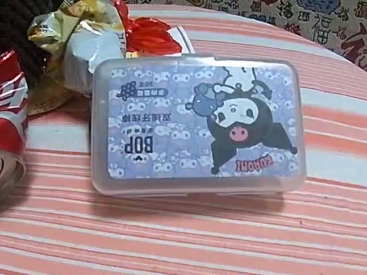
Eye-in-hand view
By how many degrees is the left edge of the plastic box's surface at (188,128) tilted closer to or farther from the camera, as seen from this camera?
Closer by 1°.
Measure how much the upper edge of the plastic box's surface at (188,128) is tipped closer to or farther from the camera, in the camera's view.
Farther by 13°.
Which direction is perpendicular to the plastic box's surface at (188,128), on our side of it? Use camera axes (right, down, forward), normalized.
(0.00, -0.20, -0.98)
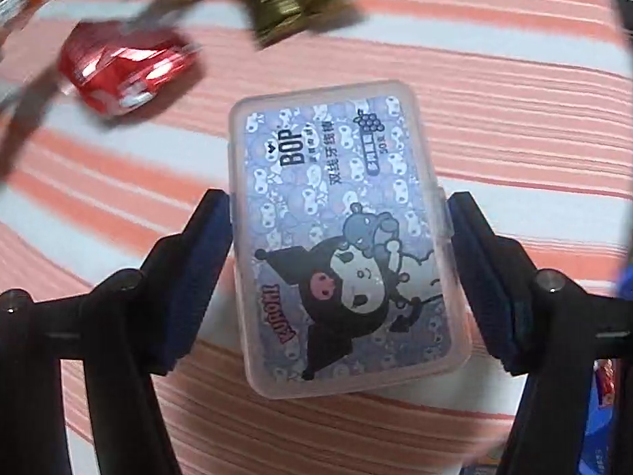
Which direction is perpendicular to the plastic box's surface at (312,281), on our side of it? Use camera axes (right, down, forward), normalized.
(-0.10, -0.16, -0.98)
